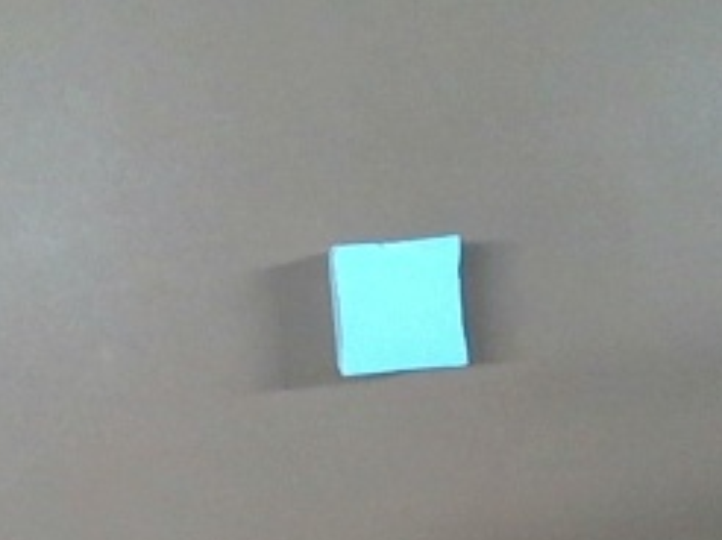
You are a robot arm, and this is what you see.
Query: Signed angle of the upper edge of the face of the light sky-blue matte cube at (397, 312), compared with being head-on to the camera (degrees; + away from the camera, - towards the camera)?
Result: -2
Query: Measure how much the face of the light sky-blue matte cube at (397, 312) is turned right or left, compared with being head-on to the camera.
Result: 8° right
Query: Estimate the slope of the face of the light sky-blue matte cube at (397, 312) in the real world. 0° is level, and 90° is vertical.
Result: 3°
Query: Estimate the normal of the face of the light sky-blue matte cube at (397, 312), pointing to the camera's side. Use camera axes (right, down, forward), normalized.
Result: [0.10, 0.00, -0.99]
